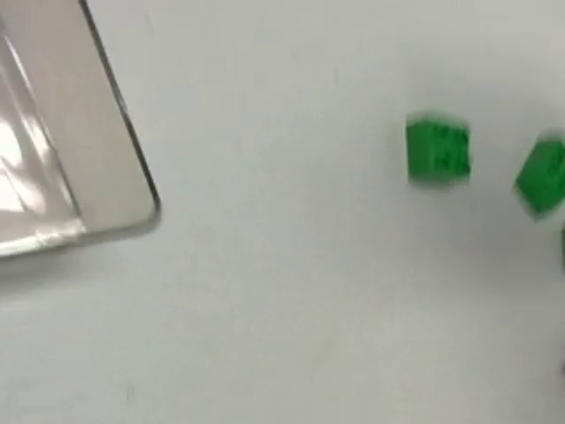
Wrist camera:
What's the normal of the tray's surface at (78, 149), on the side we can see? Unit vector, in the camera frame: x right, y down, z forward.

(0.55, -0.14, -0.82)

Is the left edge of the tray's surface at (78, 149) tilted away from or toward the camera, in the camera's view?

Toward the camera.

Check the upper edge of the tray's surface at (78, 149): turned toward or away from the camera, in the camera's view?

Away from the camera.

